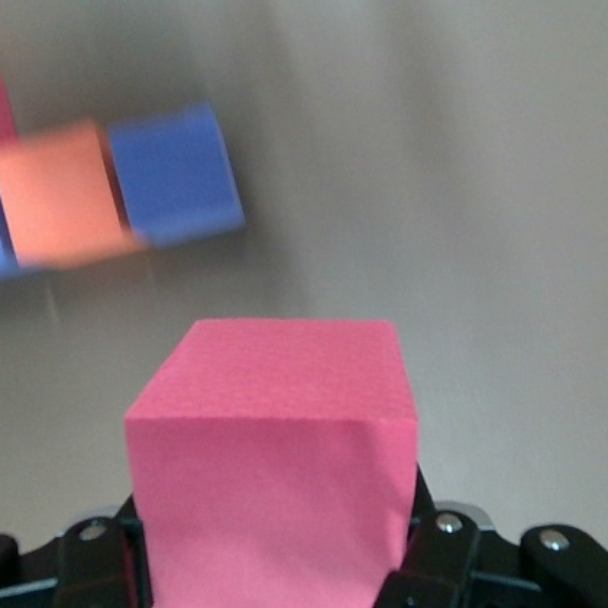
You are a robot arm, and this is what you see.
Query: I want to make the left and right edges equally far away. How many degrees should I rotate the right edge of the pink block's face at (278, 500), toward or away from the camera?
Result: turn it 6° away from the camera
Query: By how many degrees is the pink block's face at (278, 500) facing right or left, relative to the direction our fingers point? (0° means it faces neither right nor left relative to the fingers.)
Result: 1° left
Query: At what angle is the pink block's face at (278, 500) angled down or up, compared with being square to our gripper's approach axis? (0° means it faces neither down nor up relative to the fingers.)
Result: 7° down
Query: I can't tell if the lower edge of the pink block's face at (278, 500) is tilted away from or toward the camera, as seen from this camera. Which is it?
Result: away
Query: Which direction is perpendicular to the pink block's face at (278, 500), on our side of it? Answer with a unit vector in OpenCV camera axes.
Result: (-0.05, 0.31, -0.95)
